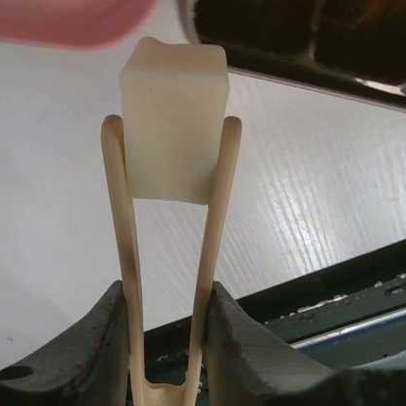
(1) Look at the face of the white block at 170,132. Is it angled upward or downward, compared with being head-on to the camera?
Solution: Downward
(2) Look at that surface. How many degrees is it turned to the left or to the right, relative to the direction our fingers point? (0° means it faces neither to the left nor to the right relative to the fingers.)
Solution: 0°
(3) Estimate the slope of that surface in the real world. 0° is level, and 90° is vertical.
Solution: 12°
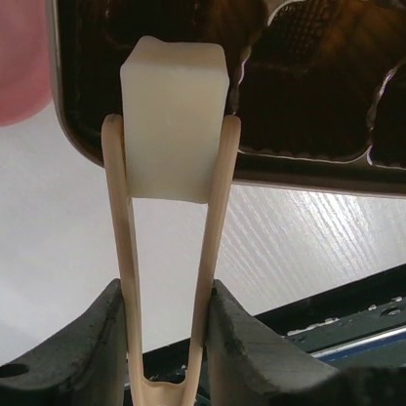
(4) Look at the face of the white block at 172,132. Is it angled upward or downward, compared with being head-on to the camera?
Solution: Downward
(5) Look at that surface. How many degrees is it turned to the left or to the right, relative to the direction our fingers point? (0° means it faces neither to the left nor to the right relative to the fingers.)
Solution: To the left by 1°
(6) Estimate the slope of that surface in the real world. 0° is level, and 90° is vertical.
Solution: 11°
